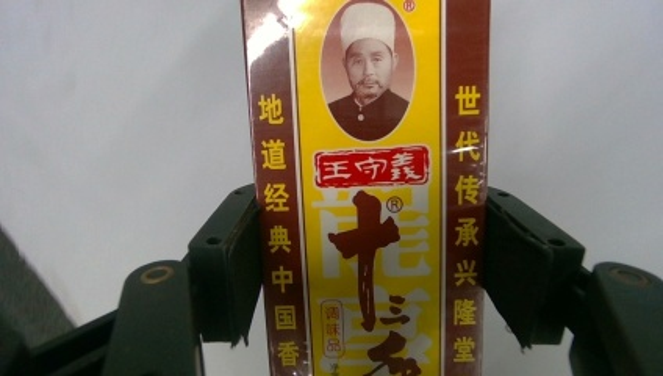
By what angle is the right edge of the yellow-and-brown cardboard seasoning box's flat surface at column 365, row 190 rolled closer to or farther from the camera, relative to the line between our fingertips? Closer to the camera by 1 deg
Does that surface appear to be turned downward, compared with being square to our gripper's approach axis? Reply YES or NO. NO
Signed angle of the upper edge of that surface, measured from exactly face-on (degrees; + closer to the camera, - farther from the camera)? 7
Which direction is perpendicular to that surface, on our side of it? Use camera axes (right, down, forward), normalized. (-0.02, 0.12, -0.99)
